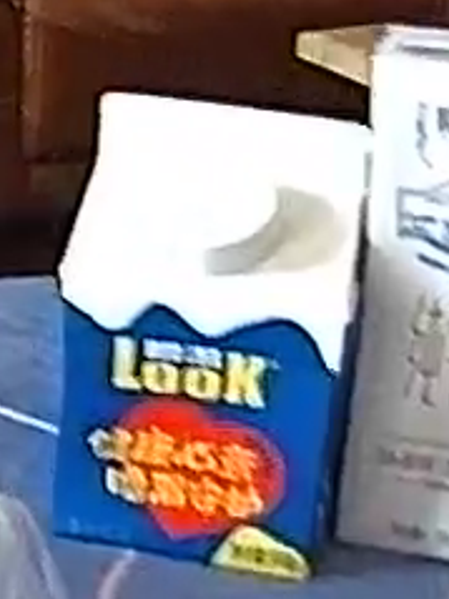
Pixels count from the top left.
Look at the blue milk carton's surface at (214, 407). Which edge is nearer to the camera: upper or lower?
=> upper
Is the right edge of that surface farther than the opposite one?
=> no
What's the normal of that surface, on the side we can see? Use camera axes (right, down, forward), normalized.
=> [-0.15, 0.36, -0.92]
